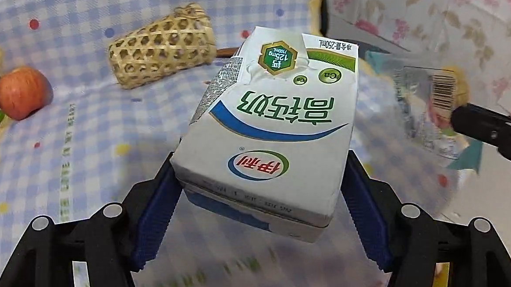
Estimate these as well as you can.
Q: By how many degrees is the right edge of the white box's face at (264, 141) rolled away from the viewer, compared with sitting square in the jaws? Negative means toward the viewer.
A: -2
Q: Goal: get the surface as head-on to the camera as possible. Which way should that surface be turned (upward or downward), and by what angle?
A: turn it 41° down
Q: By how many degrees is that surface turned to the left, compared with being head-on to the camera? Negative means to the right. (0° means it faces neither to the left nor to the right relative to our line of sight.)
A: 0
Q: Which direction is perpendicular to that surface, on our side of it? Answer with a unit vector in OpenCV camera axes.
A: [-0.03, -0.65, -0.76]
